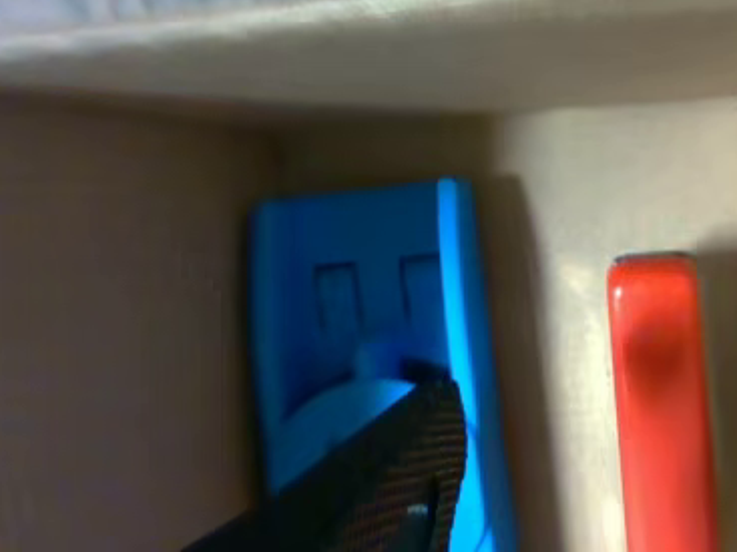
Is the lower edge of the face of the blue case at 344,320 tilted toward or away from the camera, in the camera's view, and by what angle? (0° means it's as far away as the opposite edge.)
toward the camera by 2 deg
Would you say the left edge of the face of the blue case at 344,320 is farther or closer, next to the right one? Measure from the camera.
farther
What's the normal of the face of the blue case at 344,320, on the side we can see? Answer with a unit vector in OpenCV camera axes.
(-0.35, -0.09, -0.93)
